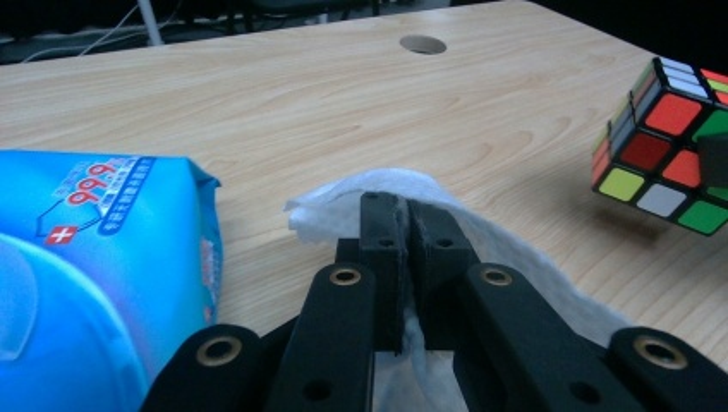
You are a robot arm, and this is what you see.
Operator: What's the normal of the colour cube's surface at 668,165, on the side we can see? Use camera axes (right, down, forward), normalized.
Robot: [-0.46, 0.50, -0.73]
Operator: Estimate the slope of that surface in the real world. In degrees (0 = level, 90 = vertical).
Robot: 82 degrees
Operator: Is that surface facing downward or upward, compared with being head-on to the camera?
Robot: Down
